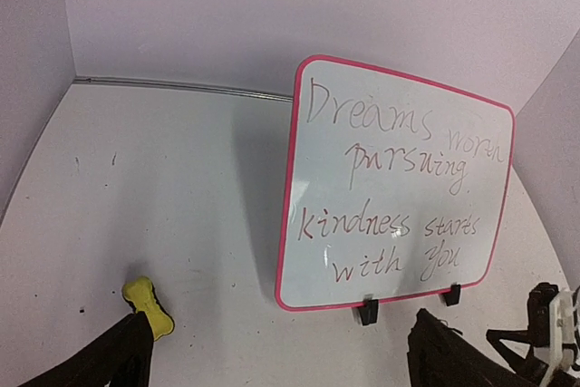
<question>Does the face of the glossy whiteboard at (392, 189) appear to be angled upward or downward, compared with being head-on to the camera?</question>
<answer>down</answer>
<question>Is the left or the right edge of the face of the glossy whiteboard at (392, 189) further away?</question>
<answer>right</answer>
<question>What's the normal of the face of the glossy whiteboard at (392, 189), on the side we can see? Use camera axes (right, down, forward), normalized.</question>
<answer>(0.22, 0.21, -0.95)</answer>
